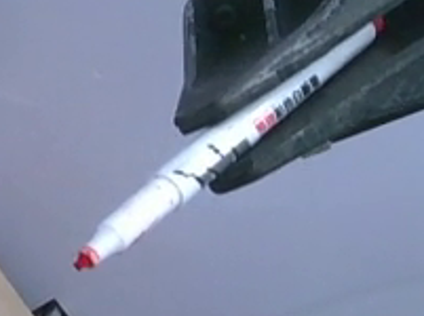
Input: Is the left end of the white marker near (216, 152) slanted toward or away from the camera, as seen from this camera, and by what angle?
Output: toward the camera by 47°
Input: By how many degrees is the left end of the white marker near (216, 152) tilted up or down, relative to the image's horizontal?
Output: down by 38°
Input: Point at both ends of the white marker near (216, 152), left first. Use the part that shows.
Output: (73, 265) and (381, 22)
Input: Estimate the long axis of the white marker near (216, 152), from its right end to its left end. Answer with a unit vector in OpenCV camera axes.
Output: (-0.55, 0.47, -0.69)
